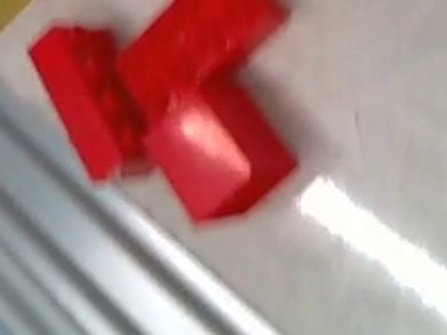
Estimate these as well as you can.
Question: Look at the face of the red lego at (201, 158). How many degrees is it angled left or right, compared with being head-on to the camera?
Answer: 34 degrees left

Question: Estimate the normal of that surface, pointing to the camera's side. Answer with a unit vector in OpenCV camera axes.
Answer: (-0.54, 0.00, -0.84)

